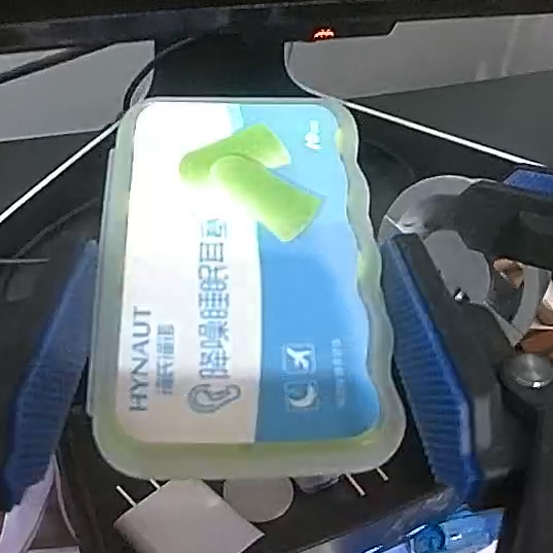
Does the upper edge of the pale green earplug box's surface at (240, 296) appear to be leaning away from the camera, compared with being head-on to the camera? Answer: Yep.
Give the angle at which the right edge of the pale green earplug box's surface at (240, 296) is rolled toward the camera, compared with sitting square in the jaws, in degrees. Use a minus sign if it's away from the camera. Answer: -3
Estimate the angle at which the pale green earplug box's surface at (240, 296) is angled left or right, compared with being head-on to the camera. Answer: 4° right.
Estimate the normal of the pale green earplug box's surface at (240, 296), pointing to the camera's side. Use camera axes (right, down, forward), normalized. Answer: [0.11, -0.43, -0.89]
